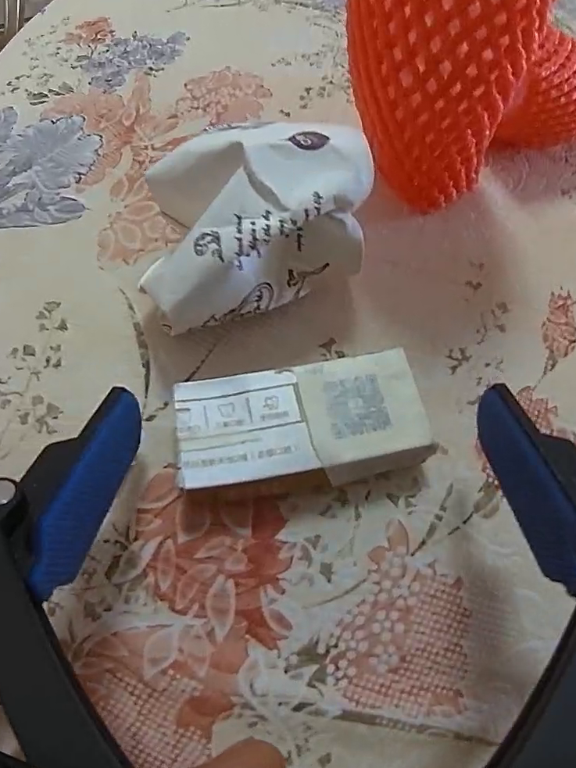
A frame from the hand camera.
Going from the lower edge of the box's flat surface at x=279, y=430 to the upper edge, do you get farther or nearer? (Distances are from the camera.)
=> Farther.
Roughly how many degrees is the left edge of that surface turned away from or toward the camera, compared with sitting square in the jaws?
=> Toward the camera by 3 degrees.
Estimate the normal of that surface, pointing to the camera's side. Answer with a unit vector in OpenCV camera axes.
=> (0.03, -0.44, -0.90)
